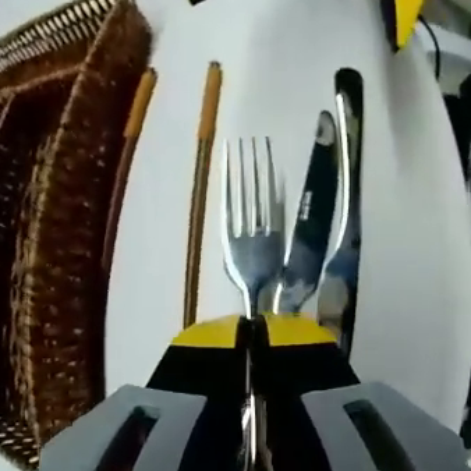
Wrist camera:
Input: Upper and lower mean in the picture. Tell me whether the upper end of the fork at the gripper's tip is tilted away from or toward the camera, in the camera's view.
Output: away
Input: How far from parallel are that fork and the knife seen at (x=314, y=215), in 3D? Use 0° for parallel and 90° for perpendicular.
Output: 22°
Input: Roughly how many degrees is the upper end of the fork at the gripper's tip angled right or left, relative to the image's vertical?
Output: 3° left
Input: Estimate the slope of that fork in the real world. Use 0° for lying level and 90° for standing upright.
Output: 13°
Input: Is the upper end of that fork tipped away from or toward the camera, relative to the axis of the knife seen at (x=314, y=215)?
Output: away
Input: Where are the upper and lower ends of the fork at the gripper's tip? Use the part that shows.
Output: (x=247, y=138) and (x=257, y=318)
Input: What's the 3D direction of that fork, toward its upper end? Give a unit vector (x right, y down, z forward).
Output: (-0.02, -0.91, 0.40)
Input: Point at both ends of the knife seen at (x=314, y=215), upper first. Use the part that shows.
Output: (x=330, y=112) and (x=291, y=316)
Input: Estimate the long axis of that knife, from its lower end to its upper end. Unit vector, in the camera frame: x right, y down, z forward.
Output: (0.26, -0.95, 0.15)
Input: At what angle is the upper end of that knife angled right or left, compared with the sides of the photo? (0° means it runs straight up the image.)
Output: 11° right
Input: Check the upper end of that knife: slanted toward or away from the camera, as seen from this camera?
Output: away
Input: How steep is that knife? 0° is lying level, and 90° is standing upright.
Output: 1°
